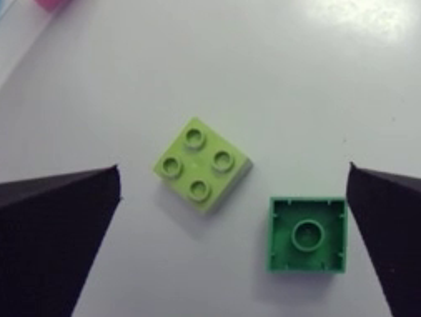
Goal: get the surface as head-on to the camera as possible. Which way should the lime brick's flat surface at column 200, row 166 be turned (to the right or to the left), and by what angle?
turn it 14° right

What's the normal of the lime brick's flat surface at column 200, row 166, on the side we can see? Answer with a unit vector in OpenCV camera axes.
x=-0.21, y=-0.15, z=-0.97

